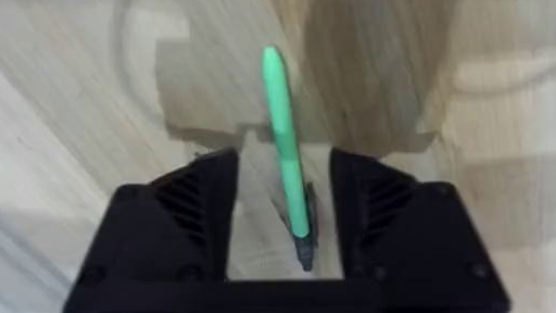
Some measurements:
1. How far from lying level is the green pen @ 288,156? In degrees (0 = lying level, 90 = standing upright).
1°.
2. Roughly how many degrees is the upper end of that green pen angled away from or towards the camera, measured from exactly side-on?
Towards by 38°.
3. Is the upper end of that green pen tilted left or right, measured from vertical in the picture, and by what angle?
Left by 10°.
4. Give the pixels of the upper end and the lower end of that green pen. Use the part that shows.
270,46 and 307,270
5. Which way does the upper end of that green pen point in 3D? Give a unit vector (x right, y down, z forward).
[-0.15, -0.81, -0.57]
